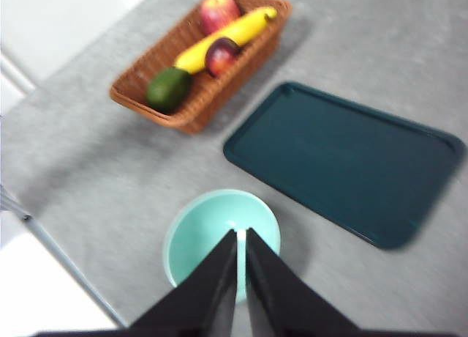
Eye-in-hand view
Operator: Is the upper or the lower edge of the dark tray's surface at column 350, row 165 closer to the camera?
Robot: the lower edge
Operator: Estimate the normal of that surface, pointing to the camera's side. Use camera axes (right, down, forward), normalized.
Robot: [-0.29, -0.55, -0.78]
